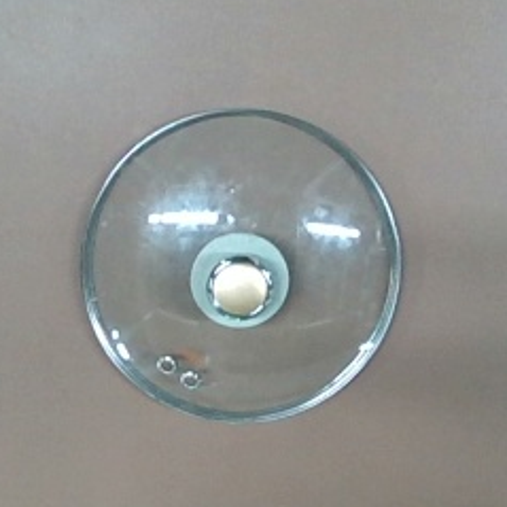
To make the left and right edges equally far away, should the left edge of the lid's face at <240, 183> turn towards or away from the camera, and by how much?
turn it away from the camera by 1°

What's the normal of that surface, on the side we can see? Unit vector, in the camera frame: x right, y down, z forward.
x=0.03, y=0.16, z=-0.99

